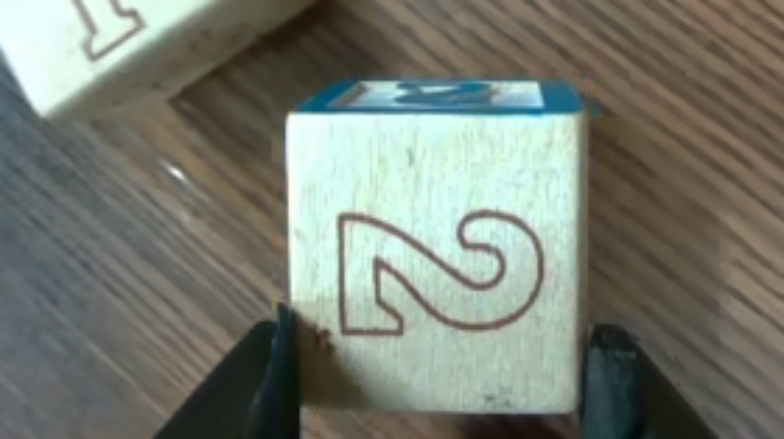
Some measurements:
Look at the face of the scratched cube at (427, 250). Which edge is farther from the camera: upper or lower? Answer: lower
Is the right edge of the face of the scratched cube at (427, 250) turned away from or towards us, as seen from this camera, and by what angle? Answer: 5° towards
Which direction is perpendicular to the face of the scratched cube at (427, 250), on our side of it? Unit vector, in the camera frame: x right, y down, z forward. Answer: x=-0.13, y=0.27, z=-0.96
